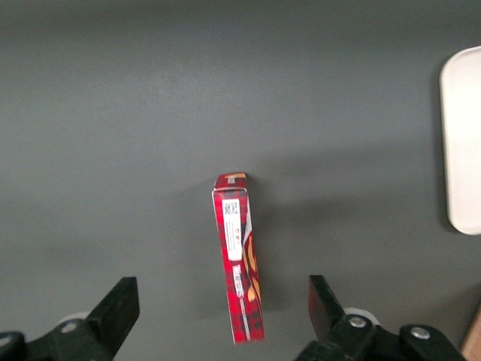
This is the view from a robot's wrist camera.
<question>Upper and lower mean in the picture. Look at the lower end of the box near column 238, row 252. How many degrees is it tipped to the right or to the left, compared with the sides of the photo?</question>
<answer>8° right</answer>
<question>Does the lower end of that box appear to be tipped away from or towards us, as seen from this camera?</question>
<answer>Away</answer>
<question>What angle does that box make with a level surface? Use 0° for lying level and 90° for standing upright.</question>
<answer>6°</answer>
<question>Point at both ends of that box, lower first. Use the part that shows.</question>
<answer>column 250, row 341 and column 227, row 173</answer>
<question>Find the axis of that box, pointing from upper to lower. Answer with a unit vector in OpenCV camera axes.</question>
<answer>x=0.12, y=0.94, z=0.32</answer>
